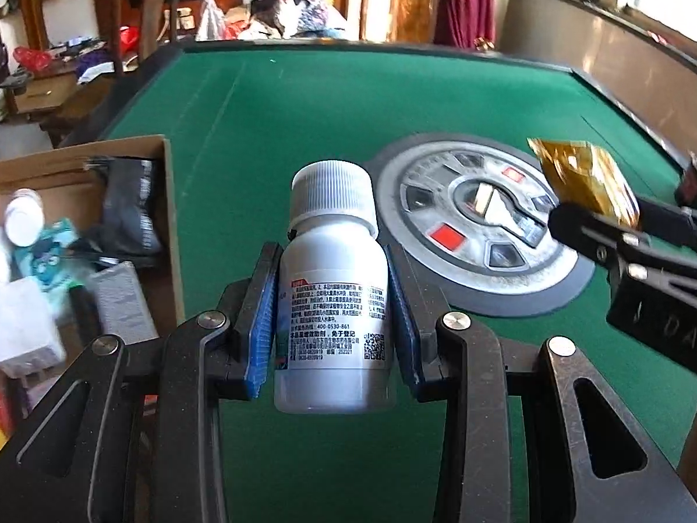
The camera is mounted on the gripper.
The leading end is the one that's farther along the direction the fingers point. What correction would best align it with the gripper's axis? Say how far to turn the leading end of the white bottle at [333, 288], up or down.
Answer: Turn it down by 35°.
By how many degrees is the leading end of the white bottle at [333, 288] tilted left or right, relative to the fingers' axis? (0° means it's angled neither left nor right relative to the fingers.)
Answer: 0°.
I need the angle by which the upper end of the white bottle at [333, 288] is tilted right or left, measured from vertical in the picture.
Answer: 0°.
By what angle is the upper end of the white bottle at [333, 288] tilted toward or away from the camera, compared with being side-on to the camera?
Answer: Away from the camera by 24°.
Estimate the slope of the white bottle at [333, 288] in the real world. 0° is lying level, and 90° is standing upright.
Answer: 13°.
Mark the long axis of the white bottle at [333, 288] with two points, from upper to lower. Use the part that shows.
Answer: [332, 161] and [334, 414]
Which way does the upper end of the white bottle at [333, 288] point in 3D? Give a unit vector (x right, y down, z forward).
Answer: (-0.03, -0.90, 0.42)
